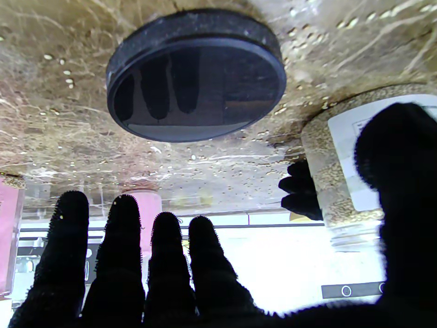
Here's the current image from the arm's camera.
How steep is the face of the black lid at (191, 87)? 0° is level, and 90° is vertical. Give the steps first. Normal (right, down, forward): x=0.14, y=0.93, z=-0.35
Up: x=0.13, y=0.93, z=-0.33
Result: 1°.
